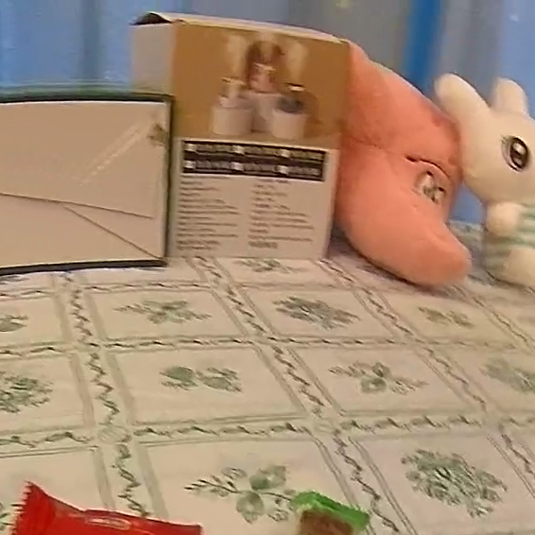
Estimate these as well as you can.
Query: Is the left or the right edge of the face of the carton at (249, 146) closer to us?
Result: the left edge
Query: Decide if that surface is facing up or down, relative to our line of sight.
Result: down
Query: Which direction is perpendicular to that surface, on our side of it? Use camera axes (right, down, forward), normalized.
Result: (0.35, 0.32, -0.88)
